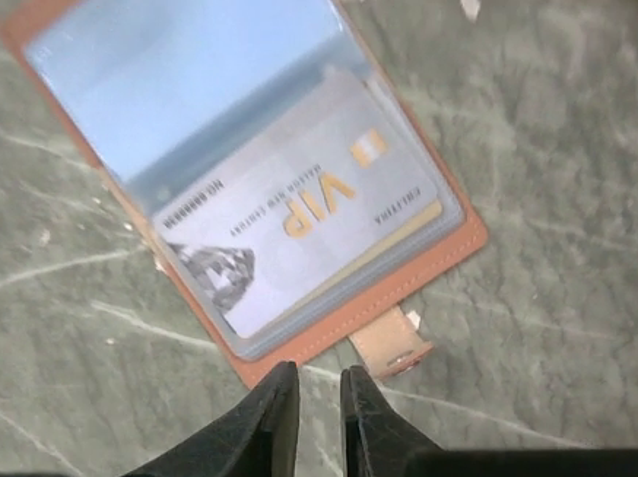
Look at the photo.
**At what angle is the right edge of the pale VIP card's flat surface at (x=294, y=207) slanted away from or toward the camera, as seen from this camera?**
Toward by 8 degrees.

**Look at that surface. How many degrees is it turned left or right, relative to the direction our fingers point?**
Left by 4 degrees.

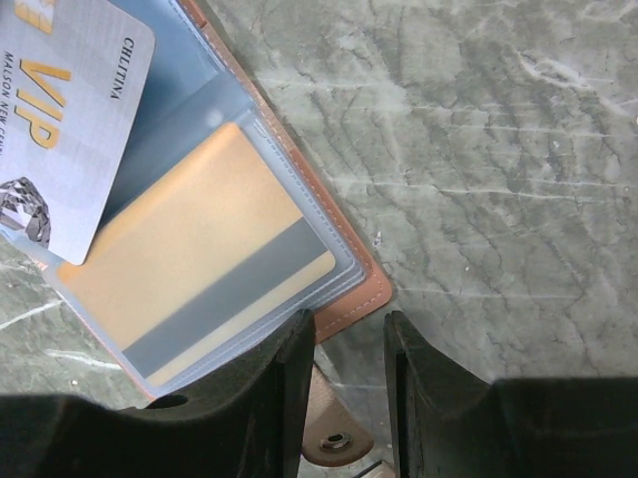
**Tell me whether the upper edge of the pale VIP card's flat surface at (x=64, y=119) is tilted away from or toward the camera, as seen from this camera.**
Toward.

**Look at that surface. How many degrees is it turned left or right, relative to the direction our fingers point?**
Left by 4 degrees.

